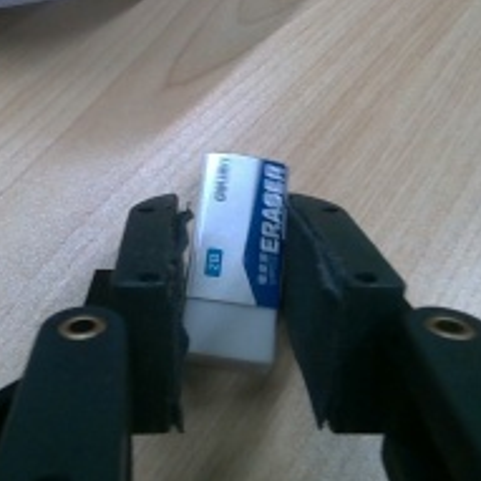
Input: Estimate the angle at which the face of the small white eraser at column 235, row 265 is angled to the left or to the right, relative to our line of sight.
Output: to the right by 9°
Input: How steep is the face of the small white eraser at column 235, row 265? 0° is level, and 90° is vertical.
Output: 6°
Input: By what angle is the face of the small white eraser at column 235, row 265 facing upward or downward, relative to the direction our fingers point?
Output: upward by 40°
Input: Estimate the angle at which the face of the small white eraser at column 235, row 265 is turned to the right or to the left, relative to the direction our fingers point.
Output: to the right by 5°
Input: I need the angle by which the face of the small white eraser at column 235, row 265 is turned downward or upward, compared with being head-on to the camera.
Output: upward by 17°
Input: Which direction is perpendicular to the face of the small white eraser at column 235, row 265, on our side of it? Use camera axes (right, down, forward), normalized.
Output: x=0.16, y=-0.34, z=-0.93
